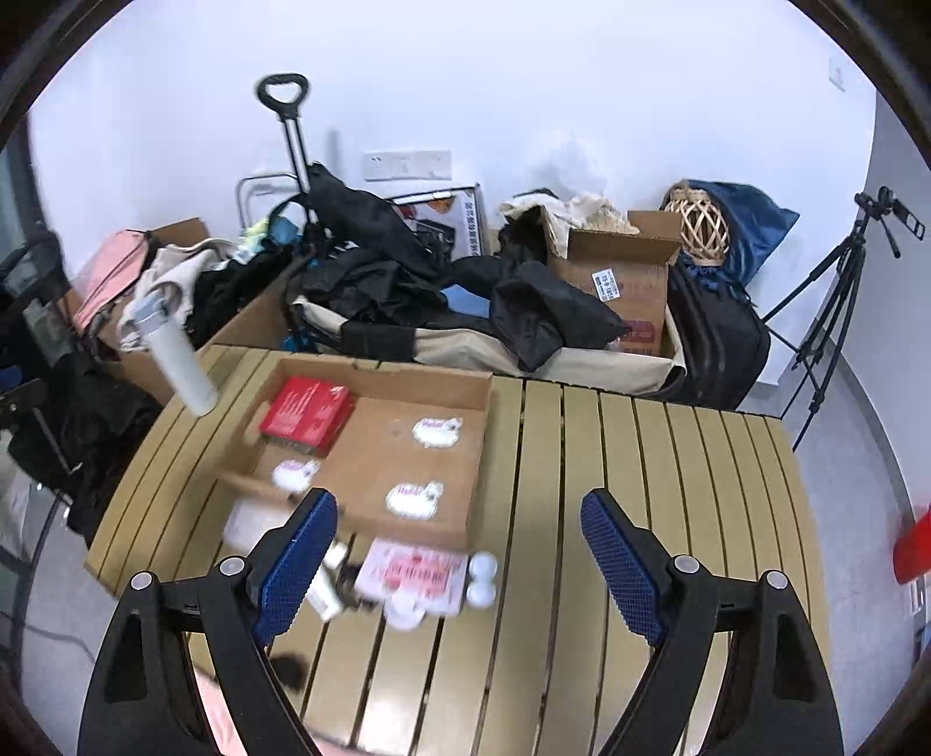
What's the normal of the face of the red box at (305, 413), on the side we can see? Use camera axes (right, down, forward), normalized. x=0.01, y=-0.69, z=-0.73
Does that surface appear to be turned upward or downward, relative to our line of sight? upward
